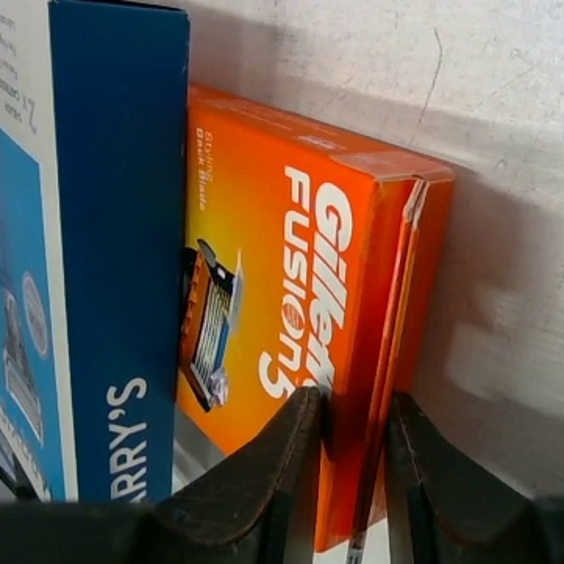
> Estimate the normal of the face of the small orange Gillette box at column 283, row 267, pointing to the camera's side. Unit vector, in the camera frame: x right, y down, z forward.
x=-0.81, y=0.17, z=-0.56
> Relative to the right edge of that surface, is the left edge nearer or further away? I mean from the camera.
further away
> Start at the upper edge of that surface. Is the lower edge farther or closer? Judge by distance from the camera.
farther
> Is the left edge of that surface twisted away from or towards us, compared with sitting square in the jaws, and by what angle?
48° away
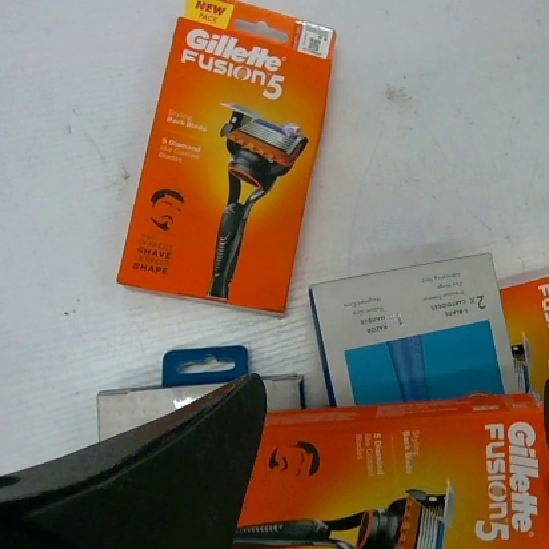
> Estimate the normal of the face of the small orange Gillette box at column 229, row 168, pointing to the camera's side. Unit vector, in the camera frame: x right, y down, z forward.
x=-0.02, y=-0.19, z=-0.98
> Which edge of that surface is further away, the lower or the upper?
upper
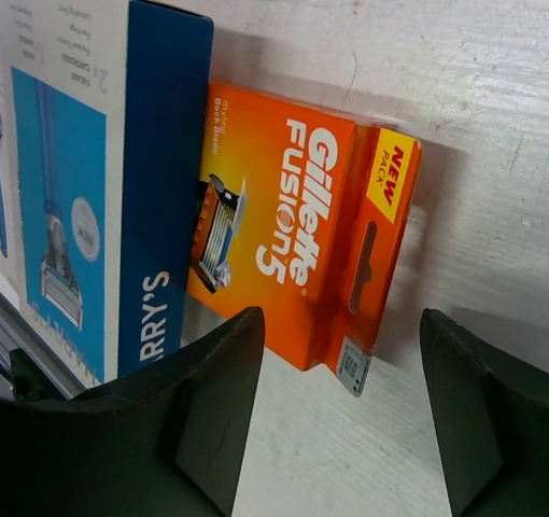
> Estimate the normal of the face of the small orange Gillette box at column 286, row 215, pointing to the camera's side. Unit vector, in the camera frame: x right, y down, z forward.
x=-0.70, y=0.20, z=-0.69
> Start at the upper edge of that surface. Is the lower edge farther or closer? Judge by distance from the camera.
farther
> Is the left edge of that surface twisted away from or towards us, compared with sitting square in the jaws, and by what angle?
36° away
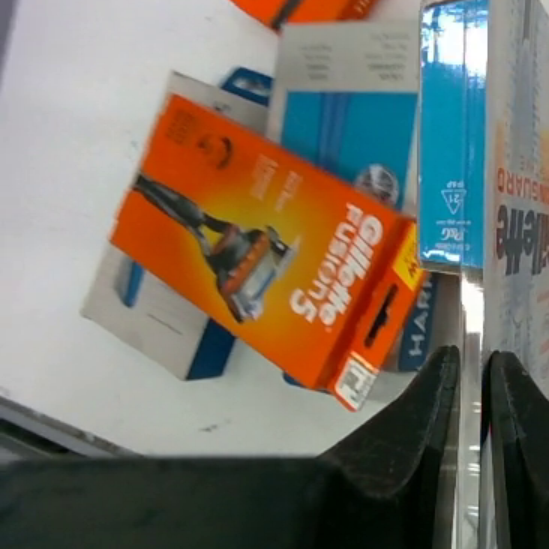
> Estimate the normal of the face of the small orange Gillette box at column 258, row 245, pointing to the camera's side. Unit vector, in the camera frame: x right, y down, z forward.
x=-0.64, y=-0.06, z=-0.77
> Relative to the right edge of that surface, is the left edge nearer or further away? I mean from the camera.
further away
